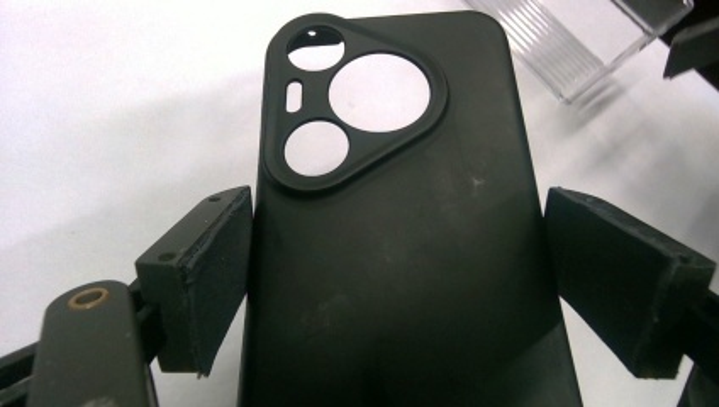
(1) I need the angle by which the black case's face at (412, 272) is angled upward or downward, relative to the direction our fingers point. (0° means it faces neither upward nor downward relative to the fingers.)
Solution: 35° upward
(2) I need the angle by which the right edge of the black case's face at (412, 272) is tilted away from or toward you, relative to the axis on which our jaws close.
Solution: 5° toward me
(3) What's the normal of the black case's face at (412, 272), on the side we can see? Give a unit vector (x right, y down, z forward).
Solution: (-0.08, -0.29, -0.95)
